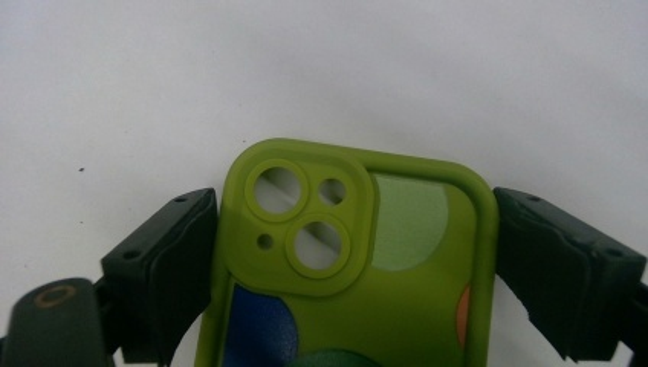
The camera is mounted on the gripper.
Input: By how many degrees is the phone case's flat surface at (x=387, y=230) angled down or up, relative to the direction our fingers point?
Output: 24 deg up.
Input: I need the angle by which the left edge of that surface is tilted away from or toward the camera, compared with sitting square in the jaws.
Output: 0 deg.
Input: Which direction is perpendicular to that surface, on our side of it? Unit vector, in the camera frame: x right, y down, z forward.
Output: (0.01, -0.11, -0.99)
